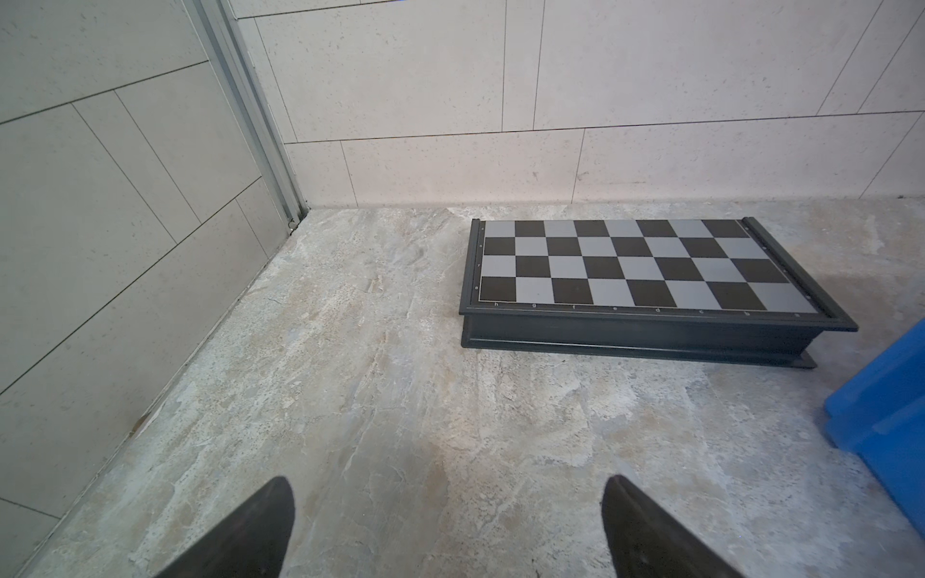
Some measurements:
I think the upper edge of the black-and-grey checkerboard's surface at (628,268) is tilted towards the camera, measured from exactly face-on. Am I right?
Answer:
No
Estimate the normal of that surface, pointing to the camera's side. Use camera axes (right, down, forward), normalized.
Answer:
x=-0.09, y=-0.74, z=-0.67
